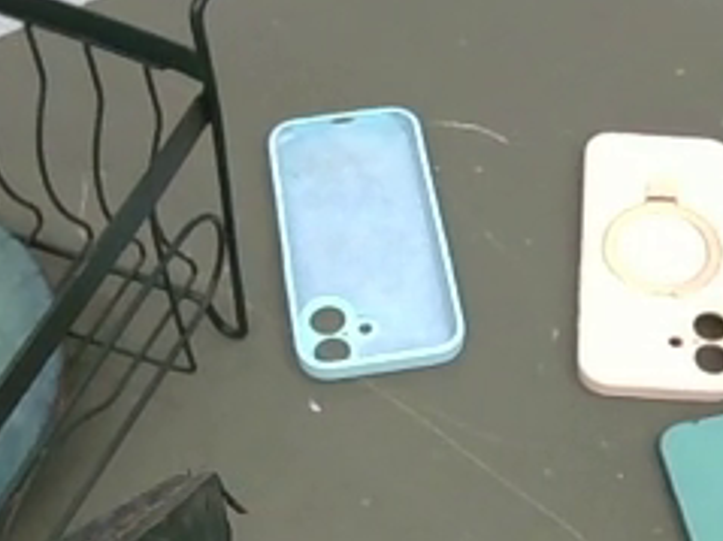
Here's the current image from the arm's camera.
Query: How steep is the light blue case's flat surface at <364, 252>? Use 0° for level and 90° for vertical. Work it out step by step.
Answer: Normal (right, down, forward): [-0.08, -0.59, -0.80]
Up: [-0.08, -0.61, -0.79]
Result: 1 deg
